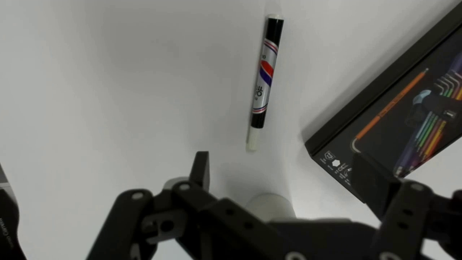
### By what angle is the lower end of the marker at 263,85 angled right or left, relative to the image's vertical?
10 degrees left.

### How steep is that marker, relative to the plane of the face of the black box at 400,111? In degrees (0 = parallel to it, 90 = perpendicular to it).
1 degree.

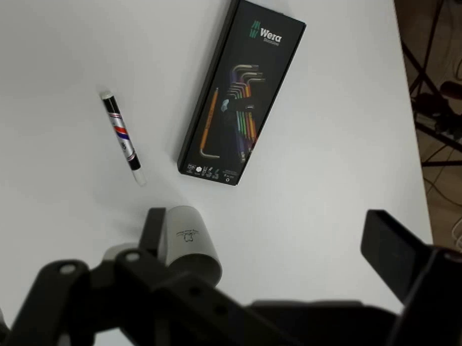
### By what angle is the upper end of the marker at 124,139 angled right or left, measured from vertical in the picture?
22 degrees left.

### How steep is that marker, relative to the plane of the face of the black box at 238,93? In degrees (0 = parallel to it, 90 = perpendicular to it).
2 degrees.

